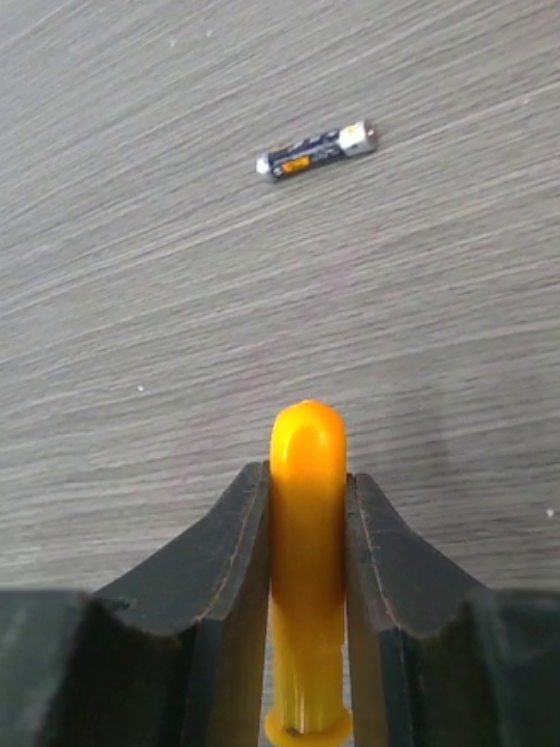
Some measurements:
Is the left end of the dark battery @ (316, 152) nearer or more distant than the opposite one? more distant
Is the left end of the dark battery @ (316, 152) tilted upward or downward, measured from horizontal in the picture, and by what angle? 18 deg downward
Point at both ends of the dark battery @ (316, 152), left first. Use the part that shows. (257, 171) and (376, 132)
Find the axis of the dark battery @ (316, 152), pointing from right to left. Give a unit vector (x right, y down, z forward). [-0.85, 0.13, 0.51]
